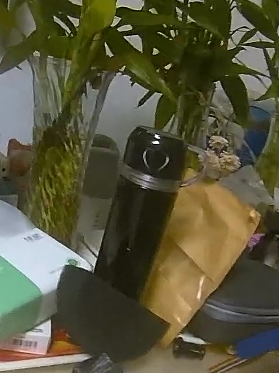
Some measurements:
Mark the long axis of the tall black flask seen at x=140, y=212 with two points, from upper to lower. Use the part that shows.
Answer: x=160, y=131 and x=116, y=293
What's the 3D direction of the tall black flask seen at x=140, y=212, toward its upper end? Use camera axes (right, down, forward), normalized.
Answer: [0.25, -0.93, -0.27]
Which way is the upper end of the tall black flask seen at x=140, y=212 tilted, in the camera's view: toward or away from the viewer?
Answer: toward the viewer
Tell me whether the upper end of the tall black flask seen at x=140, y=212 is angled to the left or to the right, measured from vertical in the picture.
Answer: to the right
